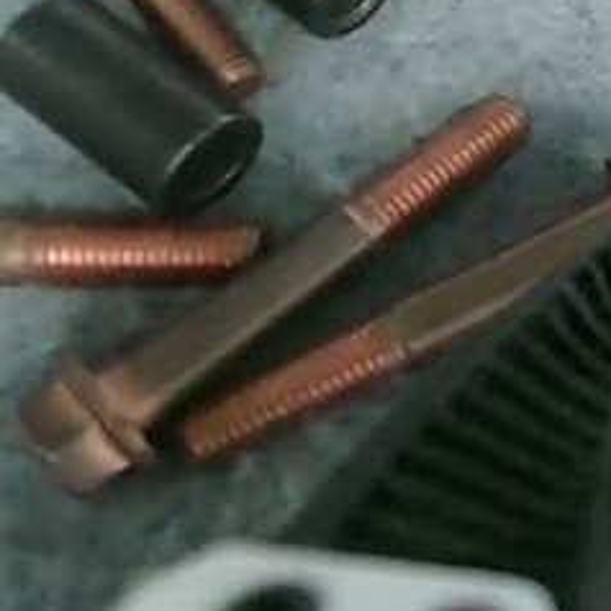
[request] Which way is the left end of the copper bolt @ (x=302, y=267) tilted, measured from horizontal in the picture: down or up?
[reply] Down.
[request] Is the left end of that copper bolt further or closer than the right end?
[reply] Closer.
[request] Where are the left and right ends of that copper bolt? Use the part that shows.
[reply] (x=41, y=459) and (x=521, y=107)
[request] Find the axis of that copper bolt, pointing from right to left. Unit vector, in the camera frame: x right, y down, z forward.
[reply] x=-0.78, y=0.61, z=-0.15
